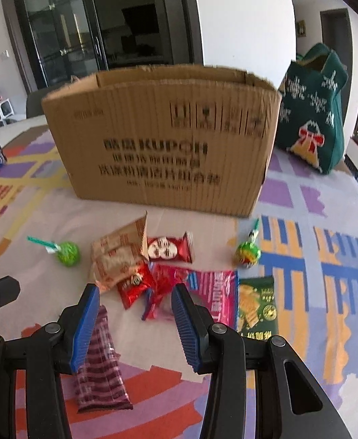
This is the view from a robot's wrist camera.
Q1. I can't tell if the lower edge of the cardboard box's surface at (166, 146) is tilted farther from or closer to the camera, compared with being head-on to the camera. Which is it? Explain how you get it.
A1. Normal (right, down, forward): x=-0.17, y=0.75, z=-0.65
Result: Farther from the camera.

